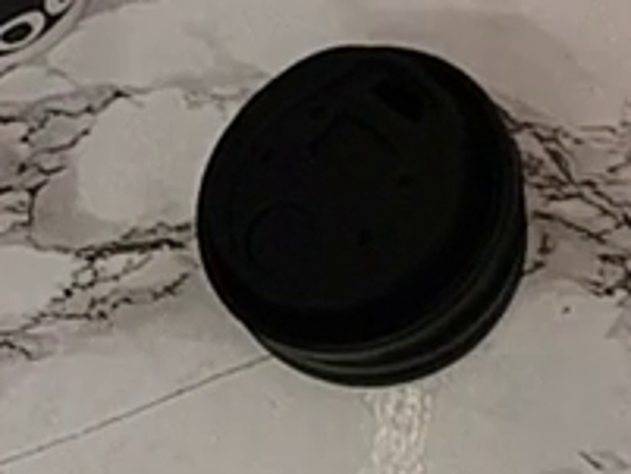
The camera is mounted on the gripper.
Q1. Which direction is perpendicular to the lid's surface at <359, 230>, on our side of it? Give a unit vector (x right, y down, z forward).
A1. x=-0.37, y=-0.30, z=-0.88

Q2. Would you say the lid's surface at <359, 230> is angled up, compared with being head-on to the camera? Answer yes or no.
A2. yes

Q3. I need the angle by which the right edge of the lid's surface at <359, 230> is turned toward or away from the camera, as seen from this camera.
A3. toward the camera by 20°

